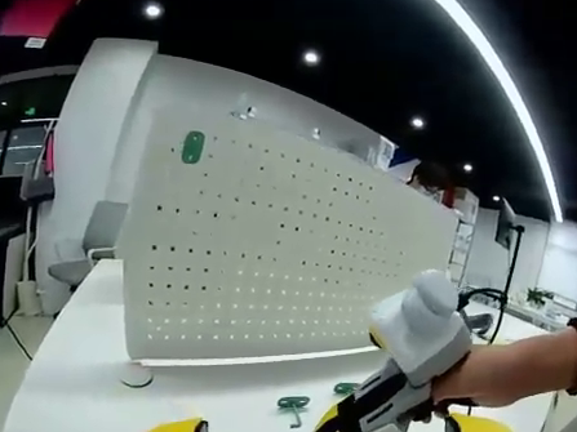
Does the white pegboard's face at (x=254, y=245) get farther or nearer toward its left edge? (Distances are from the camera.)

nearer

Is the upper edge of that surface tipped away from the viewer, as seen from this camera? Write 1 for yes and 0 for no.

0

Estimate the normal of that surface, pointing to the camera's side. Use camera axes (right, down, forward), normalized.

(0.44, 0.08, -0.89)

